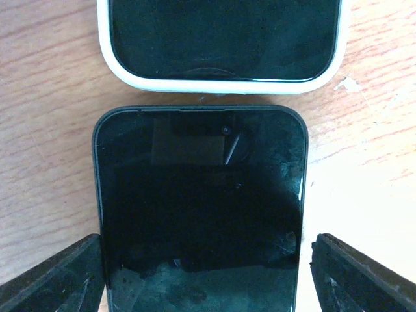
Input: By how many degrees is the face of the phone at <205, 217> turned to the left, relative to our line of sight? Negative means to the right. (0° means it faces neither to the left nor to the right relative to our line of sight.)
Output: -3
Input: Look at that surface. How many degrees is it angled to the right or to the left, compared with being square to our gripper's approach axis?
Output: 4 deg to the right.
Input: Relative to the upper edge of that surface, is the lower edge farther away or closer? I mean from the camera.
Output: Farther away.
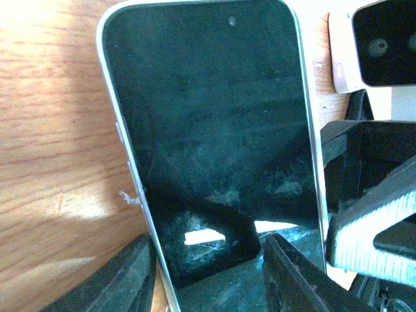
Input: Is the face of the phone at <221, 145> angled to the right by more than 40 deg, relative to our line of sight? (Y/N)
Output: N
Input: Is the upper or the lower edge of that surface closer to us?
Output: The upper edge.
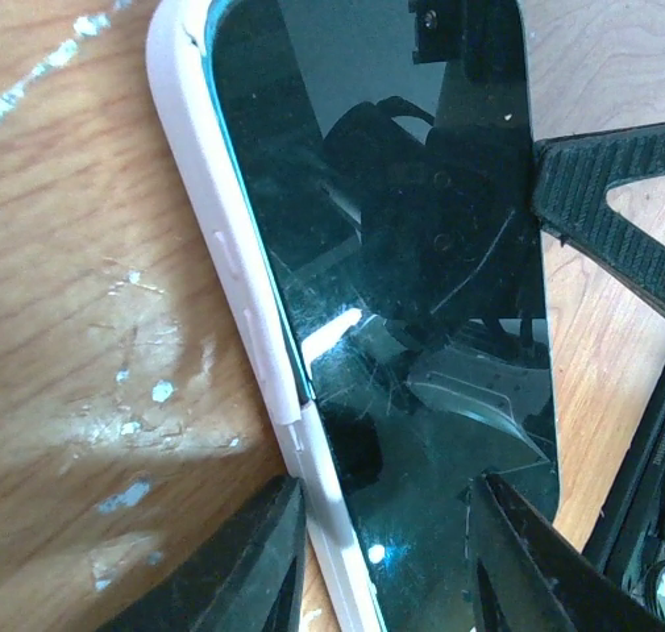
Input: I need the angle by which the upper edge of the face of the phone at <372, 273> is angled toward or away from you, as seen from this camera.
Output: 7 deg toward me.
